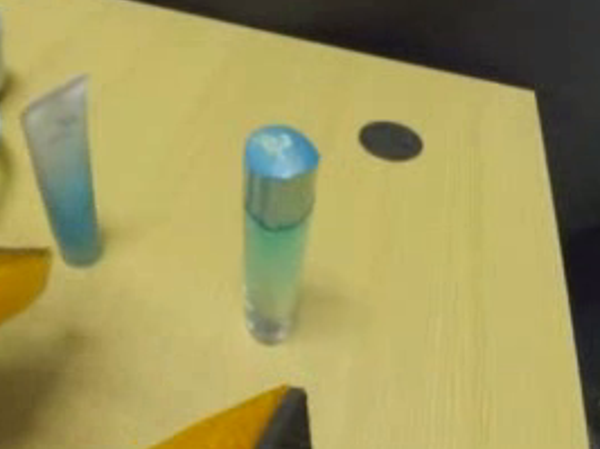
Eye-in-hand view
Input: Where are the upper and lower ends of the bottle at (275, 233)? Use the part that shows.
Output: (285, 125) and (269, 342)
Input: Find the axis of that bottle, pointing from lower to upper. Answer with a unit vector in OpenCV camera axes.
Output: (0.07, -0.68, -0.73)
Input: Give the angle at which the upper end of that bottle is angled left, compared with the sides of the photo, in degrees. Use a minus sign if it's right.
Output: -4
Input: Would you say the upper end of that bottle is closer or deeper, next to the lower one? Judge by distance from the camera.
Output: Closer
